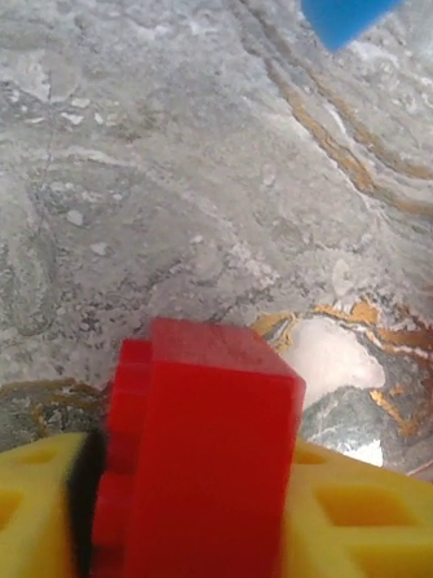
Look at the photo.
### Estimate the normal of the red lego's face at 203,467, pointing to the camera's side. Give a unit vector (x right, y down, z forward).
(0.11, 0.16, -0.98)

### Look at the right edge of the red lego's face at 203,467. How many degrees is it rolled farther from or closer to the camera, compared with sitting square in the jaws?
farther by 1 degree

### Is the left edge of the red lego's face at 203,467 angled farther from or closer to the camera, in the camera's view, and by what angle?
closer by 5 degrees

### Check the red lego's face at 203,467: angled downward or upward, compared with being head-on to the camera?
down

